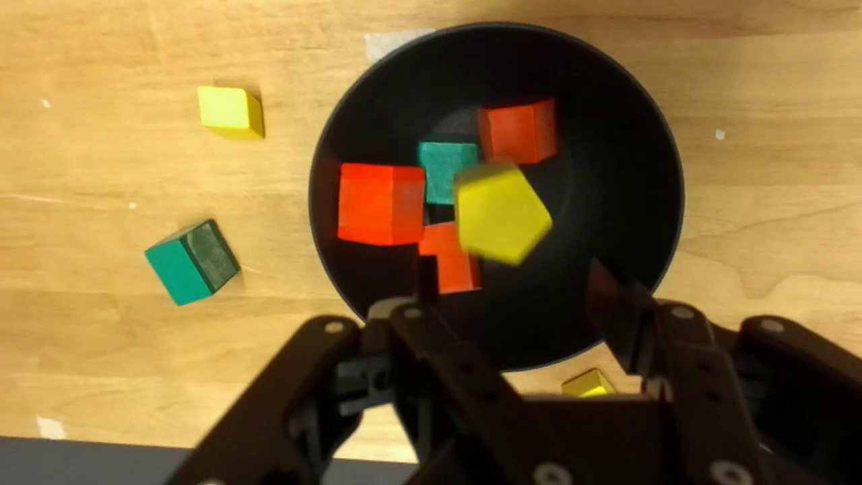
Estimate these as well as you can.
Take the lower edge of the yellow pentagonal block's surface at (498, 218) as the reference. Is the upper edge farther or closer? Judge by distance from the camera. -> Closer.
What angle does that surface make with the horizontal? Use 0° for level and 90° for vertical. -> 7 degrees.
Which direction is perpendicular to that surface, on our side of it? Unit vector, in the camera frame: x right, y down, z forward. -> [-0.02, 0.38, -0.92]
